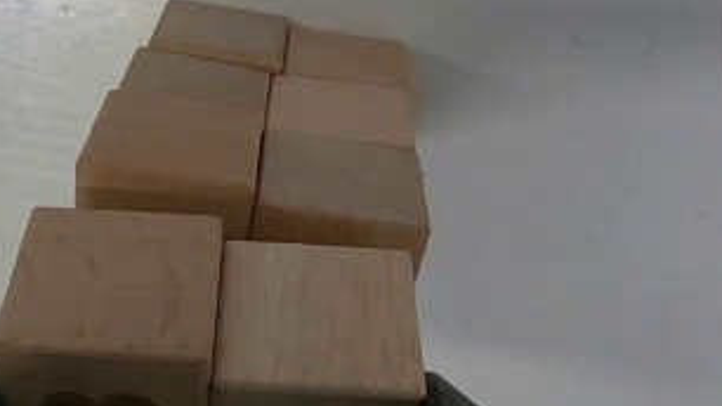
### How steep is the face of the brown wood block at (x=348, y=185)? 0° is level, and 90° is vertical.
89°.

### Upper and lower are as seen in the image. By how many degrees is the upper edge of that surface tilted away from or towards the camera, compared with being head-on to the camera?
61° away.

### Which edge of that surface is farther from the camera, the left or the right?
Right.

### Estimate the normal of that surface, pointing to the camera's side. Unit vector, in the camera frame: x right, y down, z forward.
[0.21, -0.85, -0.49]

